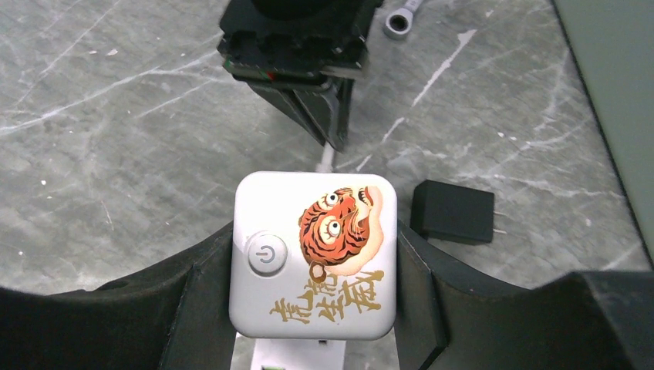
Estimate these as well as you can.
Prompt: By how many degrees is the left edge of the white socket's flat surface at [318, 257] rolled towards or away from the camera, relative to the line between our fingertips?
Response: 1° towards

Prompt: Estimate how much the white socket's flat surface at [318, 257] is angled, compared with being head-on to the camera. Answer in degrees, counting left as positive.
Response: 2

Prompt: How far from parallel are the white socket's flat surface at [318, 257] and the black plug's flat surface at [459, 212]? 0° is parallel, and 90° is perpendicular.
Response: 10°

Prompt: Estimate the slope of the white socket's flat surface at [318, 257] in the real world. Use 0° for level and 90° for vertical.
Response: 11°

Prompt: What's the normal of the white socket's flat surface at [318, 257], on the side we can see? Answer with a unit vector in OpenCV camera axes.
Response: x=-0.01, y=-0.11, z=-0.99

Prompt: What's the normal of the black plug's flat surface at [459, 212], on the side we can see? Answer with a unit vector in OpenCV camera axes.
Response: x=0.11, y=-0.24, z=-0.97

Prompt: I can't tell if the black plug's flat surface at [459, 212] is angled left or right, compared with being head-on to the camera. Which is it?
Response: right

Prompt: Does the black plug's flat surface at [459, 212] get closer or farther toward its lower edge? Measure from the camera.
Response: closer

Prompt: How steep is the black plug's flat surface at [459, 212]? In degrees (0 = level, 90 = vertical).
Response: 1°

